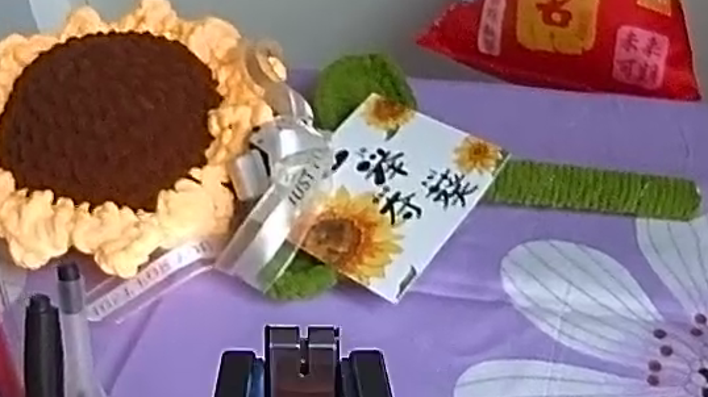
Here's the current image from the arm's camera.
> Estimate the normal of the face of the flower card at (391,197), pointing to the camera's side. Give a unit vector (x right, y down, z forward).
(-0.06, -0.63, -0.78)
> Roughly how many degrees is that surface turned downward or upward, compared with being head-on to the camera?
39° up
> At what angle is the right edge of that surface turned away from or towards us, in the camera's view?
1° towards
